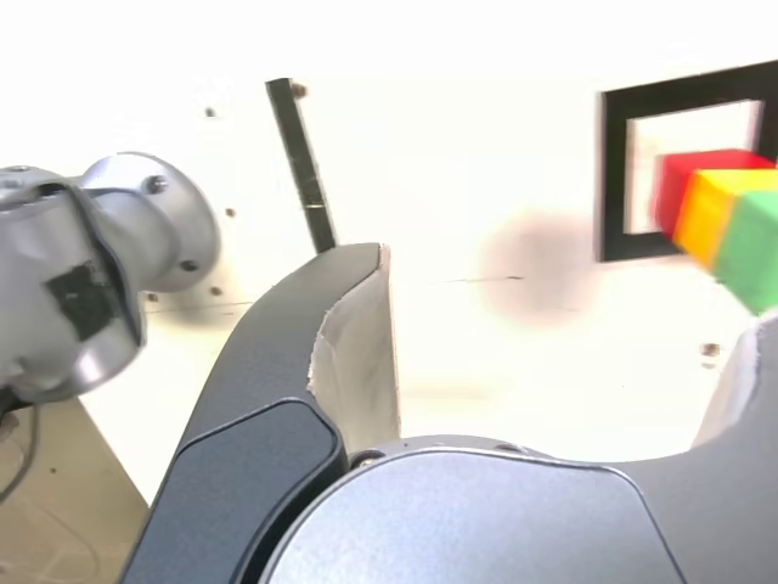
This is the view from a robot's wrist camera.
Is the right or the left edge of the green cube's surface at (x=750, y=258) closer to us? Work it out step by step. Normal (right, down, forward): (-0.99, 0.05, 0.12)
Result: right
